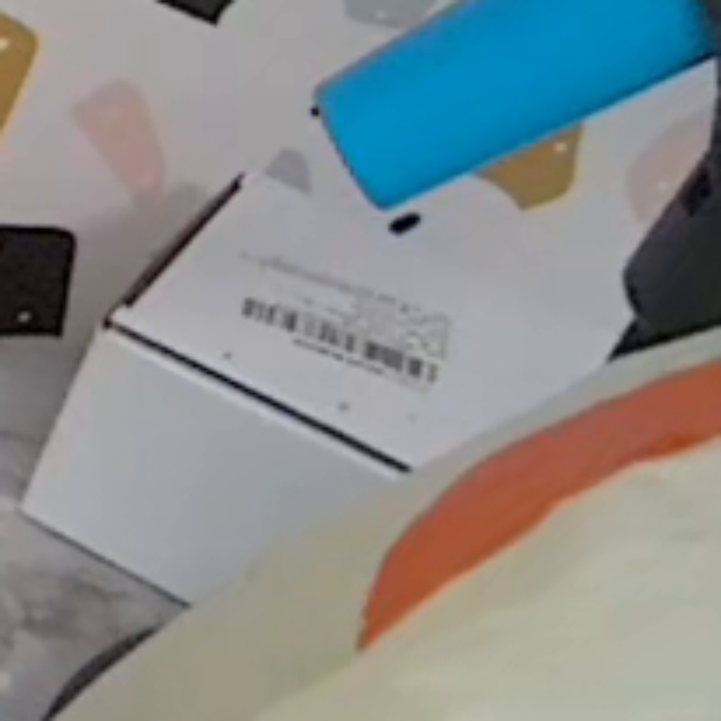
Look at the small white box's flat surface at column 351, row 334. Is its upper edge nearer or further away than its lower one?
Further away
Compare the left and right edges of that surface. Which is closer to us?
Left
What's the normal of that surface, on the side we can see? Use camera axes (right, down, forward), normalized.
(0.37, -0.80, -0.46)
